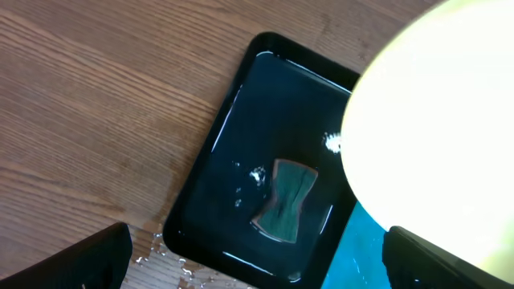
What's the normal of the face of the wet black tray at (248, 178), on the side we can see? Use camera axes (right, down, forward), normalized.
(0.07, -0.05, -1.00)
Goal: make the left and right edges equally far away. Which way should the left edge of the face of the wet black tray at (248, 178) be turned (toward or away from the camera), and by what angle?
turn it away from the camera by 2°
